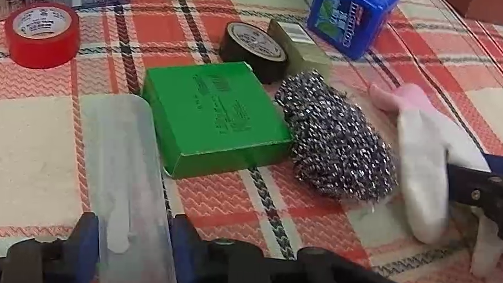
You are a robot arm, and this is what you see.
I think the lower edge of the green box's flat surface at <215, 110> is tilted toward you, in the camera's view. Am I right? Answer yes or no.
yes
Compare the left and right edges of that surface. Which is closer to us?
the left edge
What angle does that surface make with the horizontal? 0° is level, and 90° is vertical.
1 degree
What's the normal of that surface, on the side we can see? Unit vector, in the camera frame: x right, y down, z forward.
[0.29, -0.64, -0.71]
